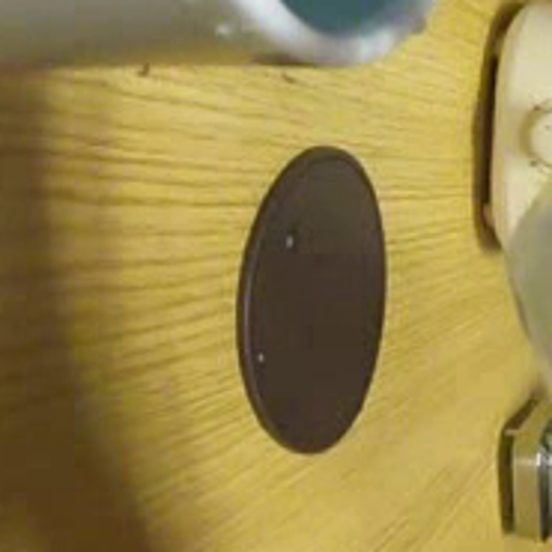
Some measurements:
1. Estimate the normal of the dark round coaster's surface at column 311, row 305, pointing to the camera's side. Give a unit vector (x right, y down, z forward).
x=0.85, y=0.08, z=-0.51
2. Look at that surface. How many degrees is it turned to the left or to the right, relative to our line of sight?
right by 61 degrees
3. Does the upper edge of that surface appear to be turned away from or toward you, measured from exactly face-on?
toward
